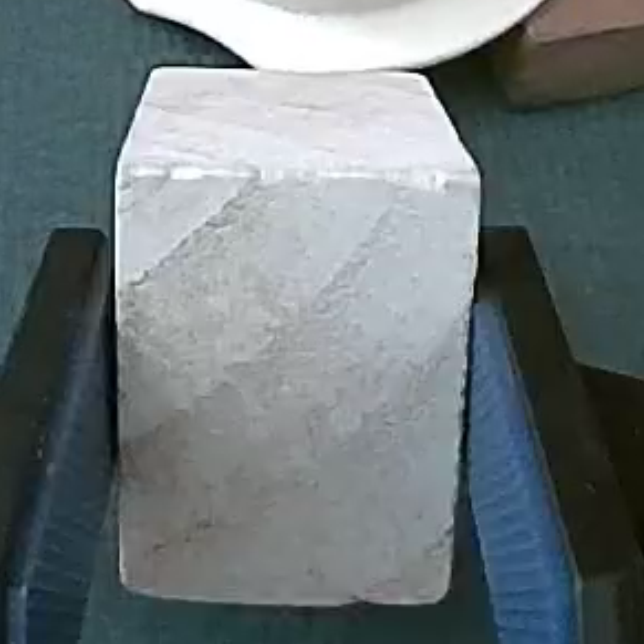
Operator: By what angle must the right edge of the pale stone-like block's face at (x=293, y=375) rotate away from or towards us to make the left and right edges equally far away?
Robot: Turn it towards us by 3°
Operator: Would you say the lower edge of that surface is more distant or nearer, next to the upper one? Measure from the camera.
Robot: More distant
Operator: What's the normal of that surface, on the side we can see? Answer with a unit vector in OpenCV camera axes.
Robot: [0.07, 0.37, -0.92]
